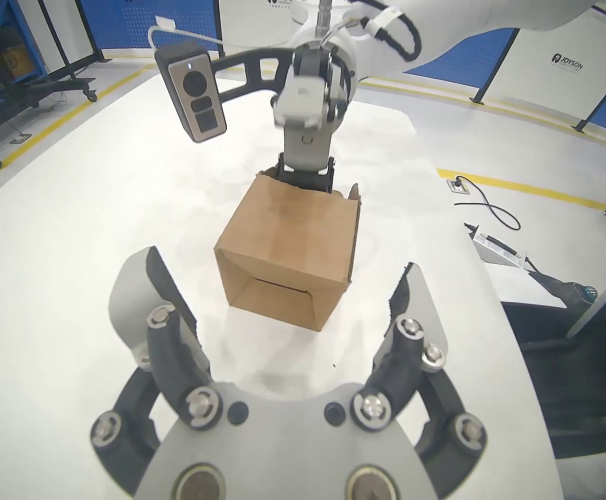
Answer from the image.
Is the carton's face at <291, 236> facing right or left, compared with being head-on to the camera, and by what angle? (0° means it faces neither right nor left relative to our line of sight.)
7 degrees right.

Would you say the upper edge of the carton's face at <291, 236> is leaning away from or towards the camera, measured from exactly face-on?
Away.

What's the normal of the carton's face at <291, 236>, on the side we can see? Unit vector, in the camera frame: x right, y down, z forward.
[0.13, -0.61, -0.78]

